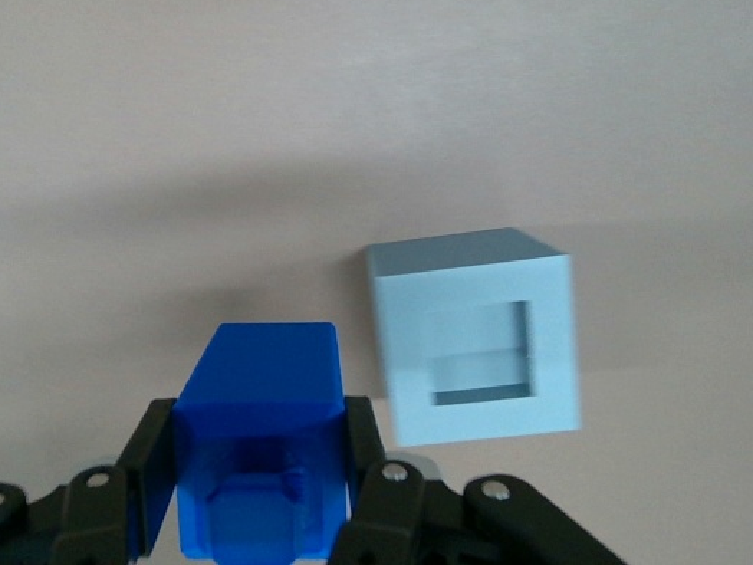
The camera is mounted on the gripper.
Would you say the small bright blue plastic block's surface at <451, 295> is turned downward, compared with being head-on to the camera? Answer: yes
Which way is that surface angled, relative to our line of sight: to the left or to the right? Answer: right
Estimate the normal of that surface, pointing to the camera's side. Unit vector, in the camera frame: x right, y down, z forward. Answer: [0.08, 0.27, -0.96]
